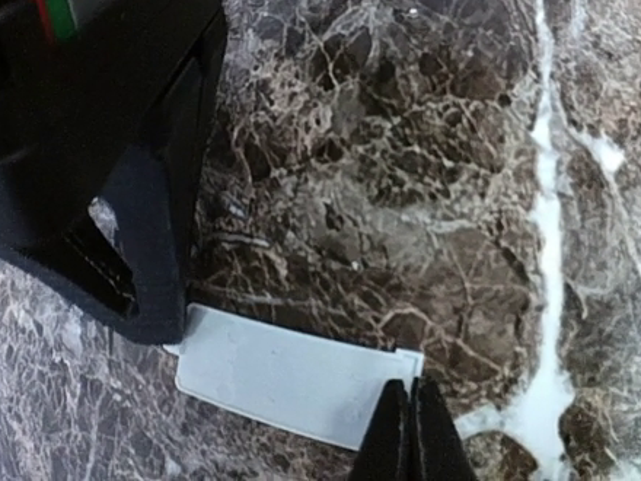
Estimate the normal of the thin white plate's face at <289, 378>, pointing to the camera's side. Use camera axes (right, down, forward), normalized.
x=-0.37, y=-0.13, z=-0.92
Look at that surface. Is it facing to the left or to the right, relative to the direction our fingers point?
to the left
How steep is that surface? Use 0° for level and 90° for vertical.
1°
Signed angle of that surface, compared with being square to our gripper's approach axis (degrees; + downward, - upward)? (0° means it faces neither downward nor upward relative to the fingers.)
-44
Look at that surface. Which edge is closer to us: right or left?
the right edge
